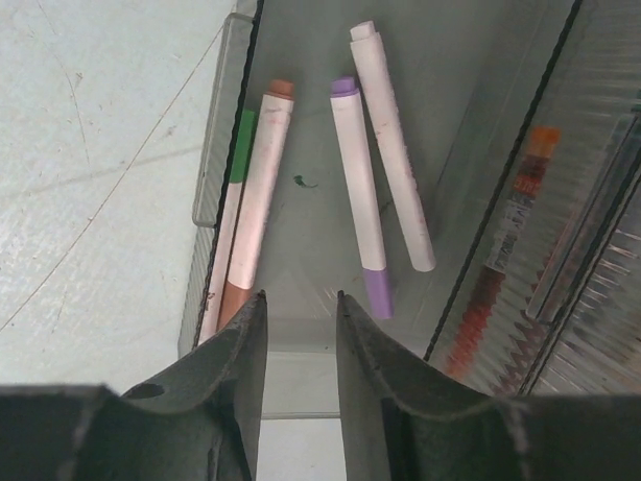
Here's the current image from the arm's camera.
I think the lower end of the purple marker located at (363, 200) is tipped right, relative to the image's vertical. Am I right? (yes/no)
yes
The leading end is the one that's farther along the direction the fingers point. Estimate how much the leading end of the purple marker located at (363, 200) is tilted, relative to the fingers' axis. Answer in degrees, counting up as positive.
64
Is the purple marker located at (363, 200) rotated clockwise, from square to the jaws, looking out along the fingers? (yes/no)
no
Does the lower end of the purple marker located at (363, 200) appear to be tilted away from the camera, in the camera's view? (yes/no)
yes
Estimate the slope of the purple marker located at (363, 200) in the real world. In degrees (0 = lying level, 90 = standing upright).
1 degree
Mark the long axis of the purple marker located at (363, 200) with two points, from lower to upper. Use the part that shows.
(384, 318) and (341, 78)
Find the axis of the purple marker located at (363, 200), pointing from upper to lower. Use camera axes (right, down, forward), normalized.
(0.20, 0.89, 0.40)
